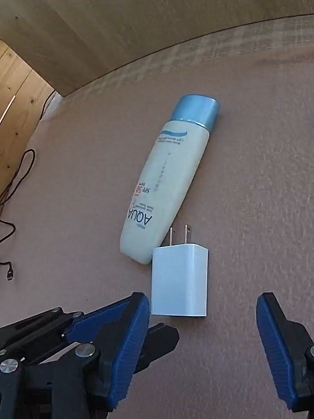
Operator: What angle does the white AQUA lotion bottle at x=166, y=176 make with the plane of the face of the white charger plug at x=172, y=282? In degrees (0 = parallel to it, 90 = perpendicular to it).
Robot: 4 degrees
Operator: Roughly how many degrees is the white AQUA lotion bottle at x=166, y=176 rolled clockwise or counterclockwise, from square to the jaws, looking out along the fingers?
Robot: CW by 22 degrees
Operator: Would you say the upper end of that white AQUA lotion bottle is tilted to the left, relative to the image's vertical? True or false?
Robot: false
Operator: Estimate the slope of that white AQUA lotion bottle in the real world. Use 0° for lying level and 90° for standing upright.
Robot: 3 degrees
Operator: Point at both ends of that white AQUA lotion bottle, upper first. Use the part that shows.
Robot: x=203, y=94 and x=133, y=260
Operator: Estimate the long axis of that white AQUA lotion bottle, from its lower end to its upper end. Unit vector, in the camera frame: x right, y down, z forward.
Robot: (0.37, -0.93, 0.05)
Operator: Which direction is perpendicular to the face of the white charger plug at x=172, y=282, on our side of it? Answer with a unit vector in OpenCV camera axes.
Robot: (-0.60, -0.35, -0.72)
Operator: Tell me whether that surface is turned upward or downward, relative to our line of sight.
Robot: up
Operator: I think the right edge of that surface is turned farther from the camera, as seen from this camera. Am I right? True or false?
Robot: false
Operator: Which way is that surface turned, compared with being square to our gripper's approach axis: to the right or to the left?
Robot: left
